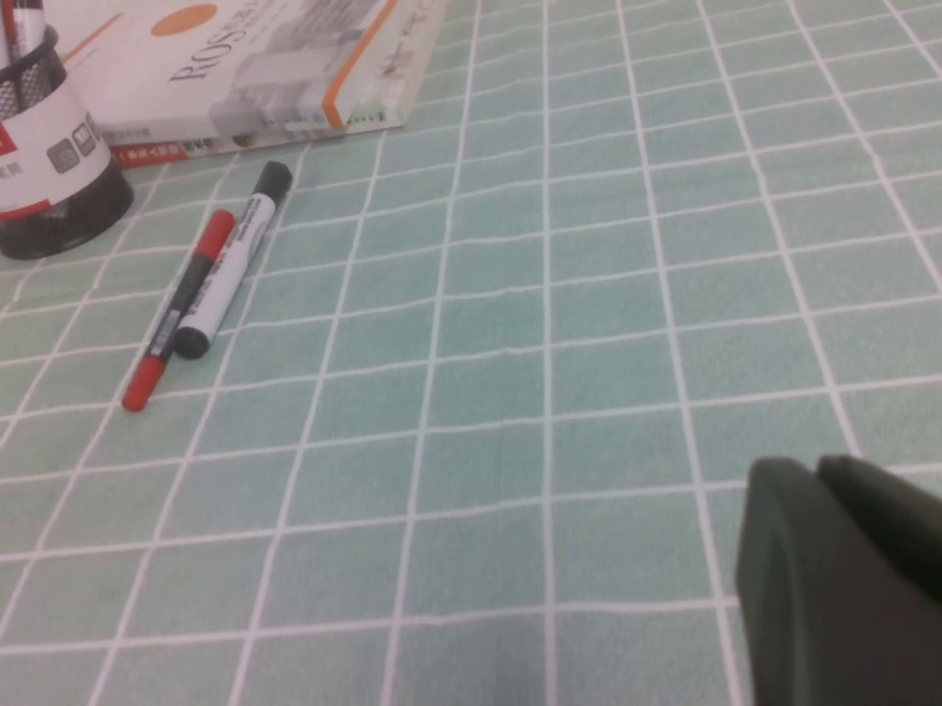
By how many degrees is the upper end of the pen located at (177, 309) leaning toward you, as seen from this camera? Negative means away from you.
-39
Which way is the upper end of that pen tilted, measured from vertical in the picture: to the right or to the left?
right
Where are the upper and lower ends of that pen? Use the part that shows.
(225, 210) and (128, 410)
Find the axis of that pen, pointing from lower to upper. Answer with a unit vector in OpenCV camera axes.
[0.13, -0.74, 0.66]
